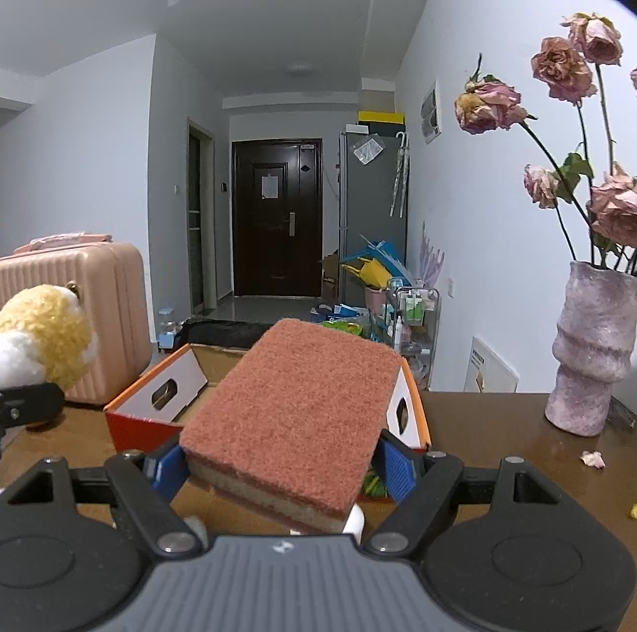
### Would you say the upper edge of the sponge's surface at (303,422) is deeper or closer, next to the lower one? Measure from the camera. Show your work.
Normal (right, down, forward): x=0.07, y=-0.83, z=-0.55
Result: Deeper.

